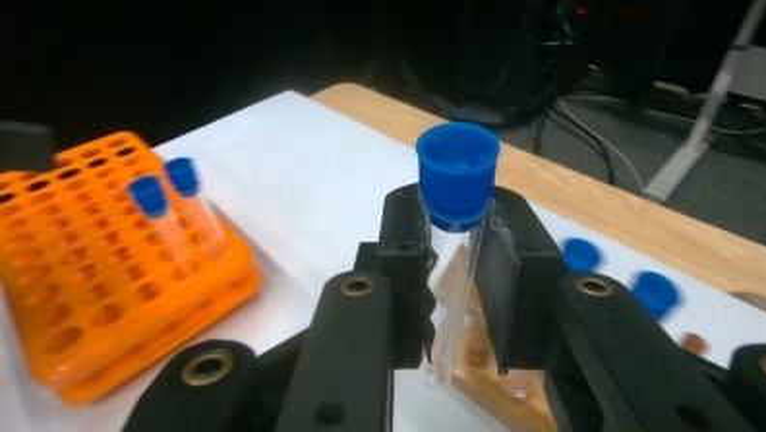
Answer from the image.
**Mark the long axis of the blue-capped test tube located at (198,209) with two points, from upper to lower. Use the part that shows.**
(175,159) and (220,257)

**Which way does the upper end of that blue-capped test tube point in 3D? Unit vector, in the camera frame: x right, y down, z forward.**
[-0.02, -0.69, -0.72]

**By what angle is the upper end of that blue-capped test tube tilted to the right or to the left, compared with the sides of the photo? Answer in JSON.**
{"direction": "left", "degrees": 25}

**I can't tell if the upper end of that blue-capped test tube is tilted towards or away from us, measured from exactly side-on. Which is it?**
Towards

